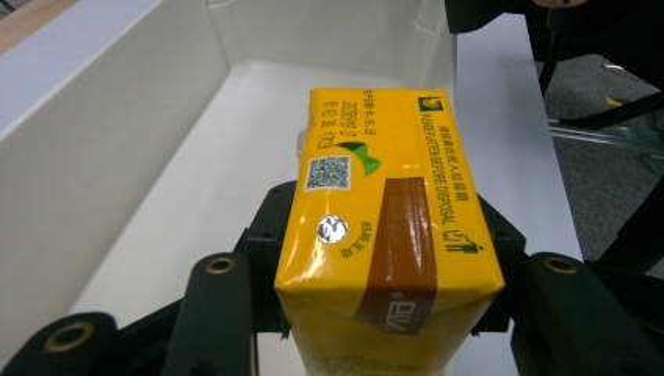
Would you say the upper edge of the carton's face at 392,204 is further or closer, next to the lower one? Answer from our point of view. Further.
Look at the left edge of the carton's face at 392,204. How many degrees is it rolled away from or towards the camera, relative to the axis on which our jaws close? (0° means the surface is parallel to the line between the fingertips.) Away by 1°.
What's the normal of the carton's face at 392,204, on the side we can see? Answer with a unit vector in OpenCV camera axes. x=-0.02, y=-0.60, z=-0.80
